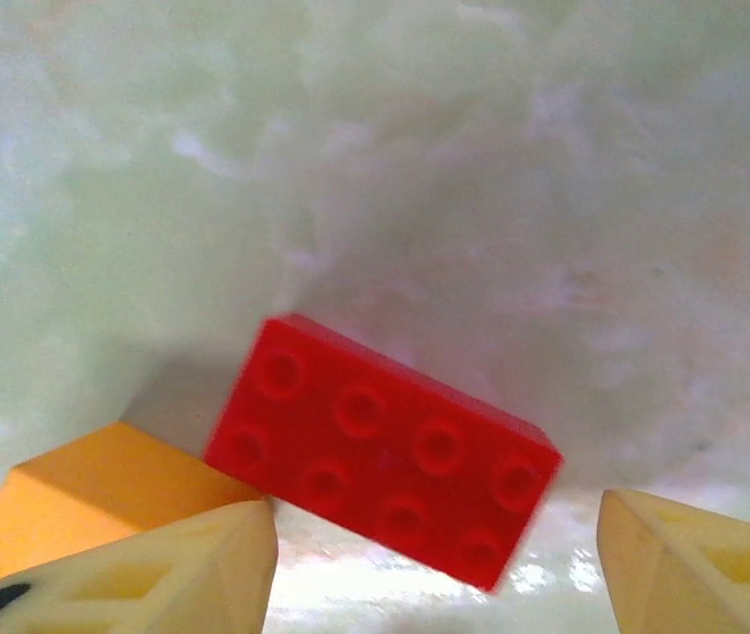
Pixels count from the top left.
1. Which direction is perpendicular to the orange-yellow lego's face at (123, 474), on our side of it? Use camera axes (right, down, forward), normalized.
(0.47, -0.87, -0.11)
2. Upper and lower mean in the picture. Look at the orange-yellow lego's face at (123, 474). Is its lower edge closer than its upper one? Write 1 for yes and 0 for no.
1
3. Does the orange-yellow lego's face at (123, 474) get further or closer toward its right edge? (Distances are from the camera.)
Further
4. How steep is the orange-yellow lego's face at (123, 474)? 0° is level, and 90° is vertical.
90 degrees
